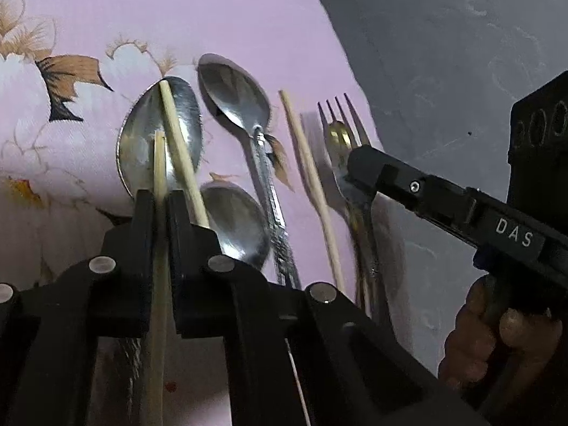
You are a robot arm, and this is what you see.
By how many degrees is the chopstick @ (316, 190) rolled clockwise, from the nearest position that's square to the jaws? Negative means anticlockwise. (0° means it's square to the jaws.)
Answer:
-15
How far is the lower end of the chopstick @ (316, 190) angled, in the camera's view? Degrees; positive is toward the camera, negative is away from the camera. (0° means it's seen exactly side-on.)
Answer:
5
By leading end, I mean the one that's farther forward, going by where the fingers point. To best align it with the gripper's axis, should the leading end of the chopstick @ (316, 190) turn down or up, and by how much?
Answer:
turn it down by 50 degrees
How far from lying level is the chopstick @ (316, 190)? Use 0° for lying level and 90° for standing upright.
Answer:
5 degrees
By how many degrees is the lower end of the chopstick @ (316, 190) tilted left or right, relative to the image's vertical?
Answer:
right by 17 degrees
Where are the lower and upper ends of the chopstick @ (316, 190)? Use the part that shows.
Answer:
(341, 291) and (281, 89)
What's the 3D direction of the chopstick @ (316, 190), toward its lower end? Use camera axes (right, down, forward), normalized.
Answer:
[0.29, 0.96, -0.04]
